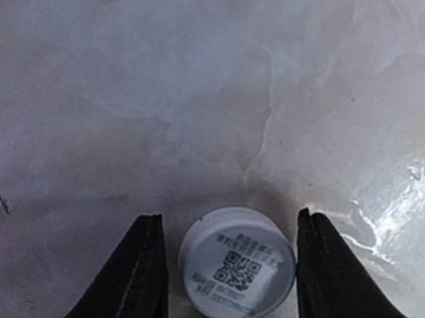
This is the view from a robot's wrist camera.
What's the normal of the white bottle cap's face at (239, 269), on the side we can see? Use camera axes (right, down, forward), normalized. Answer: (0.01, 0.10, -1.00)
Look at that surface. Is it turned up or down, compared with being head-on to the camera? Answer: down
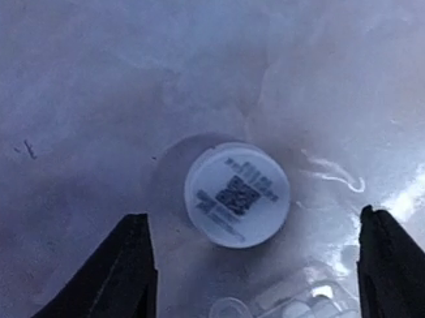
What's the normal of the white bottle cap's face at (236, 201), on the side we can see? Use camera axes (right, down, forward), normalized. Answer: (0.09, 0.14, -0.99)
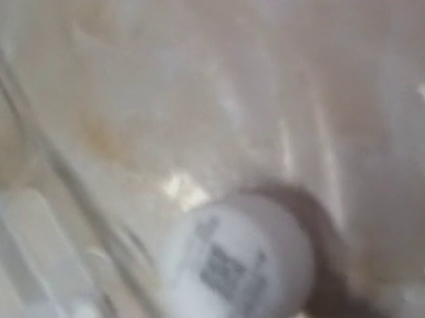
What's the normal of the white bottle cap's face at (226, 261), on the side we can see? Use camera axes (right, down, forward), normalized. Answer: (-0.56, 0.09, -0.82)
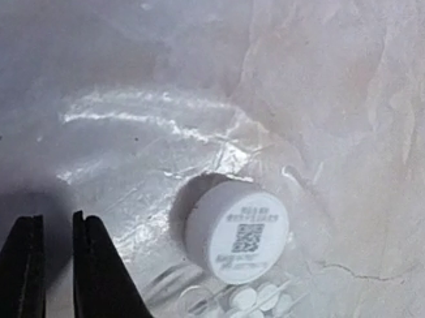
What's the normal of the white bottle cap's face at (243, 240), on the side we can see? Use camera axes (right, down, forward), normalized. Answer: (0.43, 0.26, -0.87)
